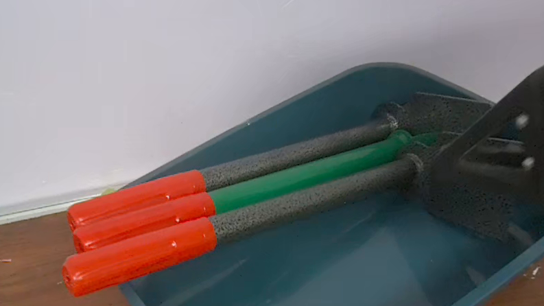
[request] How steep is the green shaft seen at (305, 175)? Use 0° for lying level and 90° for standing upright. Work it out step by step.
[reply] Ends: left (211, 203); right (412, 144)
Axis, right to left (right, down, forward): (-0.76, 0.15, -0.63)
Up: (0.02, -0.83, -0.55)
Result: 12°.
